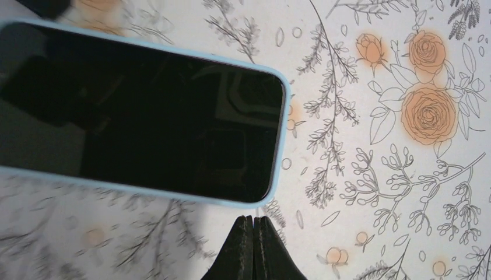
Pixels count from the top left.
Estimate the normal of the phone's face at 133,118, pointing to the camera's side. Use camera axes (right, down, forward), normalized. [0.11, -0.05, -0.99]
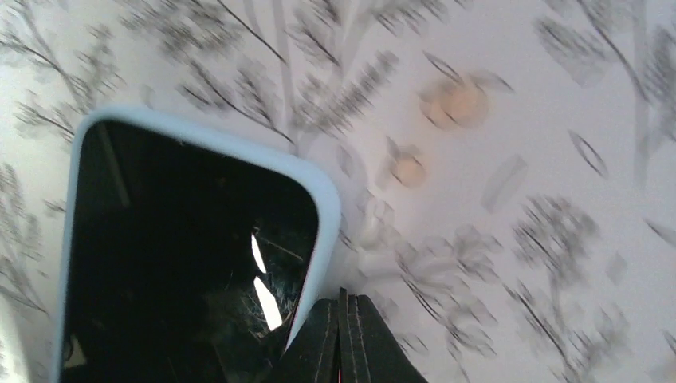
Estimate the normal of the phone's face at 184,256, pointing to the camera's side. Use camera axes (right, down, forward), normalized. [-0.23, 0.18, -0.96]
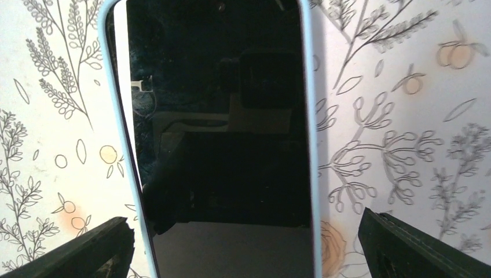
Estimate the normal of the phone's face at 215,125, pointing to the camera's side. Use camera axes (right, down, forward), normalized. [-0.08, 0.24, -0.97]
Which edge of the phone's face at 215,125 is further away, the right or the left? The left edge
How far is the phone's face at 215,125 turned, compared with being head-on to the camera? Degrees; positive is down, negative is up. 11
